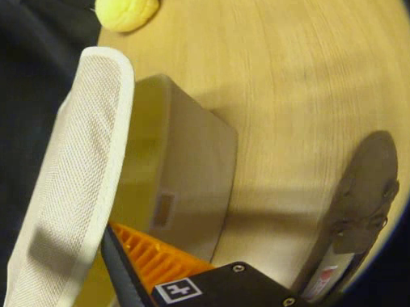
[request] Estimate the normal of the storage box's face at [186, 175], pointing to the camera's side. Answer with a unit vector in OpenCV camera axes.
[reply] (0.90, -0.03, -0.44)
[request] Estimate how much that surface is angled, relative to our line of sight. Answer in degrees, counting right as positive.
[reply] 60
